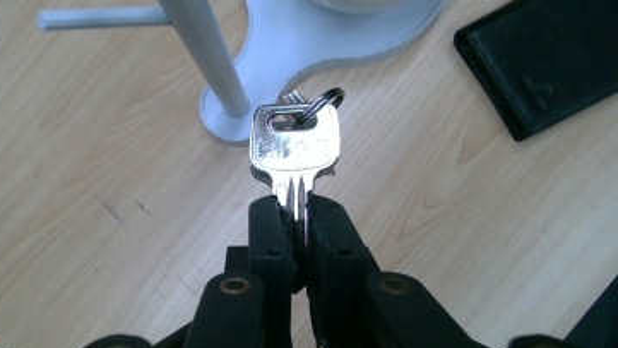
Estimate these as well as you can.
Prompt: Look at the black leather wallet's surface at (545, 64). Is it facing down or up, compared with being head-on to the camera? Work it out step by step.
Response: Normal (right, down, forward): (0.05, -0.19, -0.98)
Result: Up

